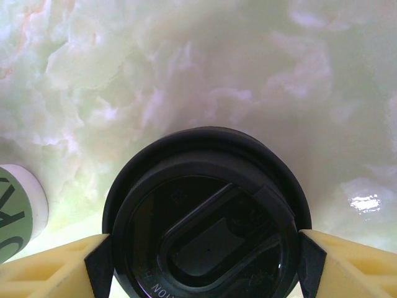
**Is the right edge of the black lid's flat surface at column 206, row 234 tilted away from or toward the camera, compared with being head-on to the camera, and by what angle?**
5 degrees toward the camera

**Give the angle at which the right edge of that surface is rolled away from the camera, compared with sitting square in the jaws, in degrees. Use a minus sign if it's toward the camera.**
-5

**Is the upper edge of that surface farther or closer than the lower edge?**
closer

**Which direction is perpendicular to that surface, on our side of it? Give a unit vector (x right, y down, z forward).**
x=-0.11, y=0.20, z=-0.97

